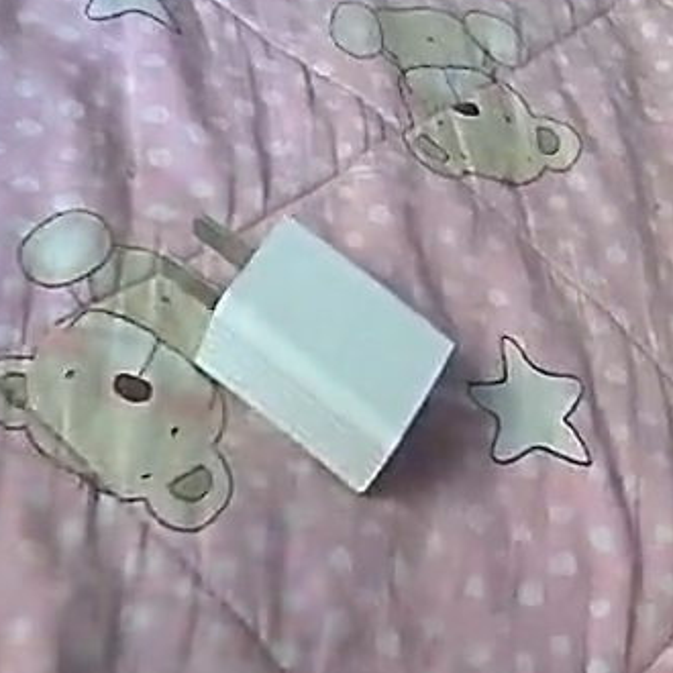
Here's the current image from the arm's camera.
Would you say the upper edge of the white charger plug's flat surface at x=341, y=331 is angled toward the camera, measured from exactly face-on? no
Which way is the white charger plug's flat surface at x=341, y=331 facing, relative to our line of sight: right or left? right
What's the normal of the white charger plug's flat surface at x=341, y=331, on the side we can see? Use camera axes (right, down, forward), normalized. [0.30, -0.55, -0.78]
